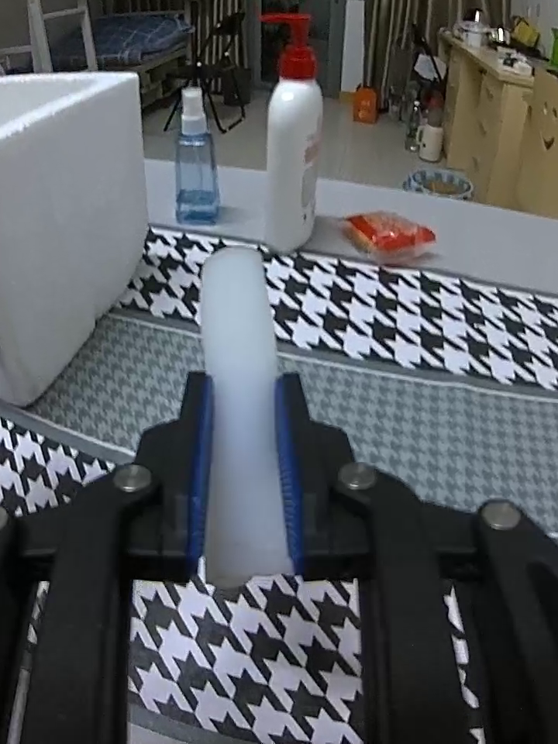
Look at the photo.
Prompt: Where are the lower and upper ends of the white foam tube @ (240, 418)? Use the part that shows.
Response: (250, 586) and (231, 247)

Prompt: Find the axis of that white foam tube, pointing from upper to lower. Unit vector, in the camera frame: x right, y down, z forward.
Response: x=0.10, y=0.84, z=-0.53

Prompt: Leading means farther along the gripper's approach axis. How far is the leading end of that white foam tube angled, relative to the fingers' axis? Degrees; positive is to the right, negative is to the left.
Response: -4

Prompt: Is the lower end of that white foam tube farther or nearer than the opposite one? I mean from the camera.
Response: Nearer.

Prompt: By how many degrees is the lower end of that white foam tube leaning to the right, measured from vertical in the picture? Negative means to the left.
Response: 3

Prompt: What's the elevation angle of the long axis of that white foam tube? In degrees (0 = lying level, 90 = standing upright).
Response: 11°.

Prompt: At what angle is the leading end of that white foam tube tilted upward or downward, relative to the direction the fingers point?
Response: Upward by 30°.

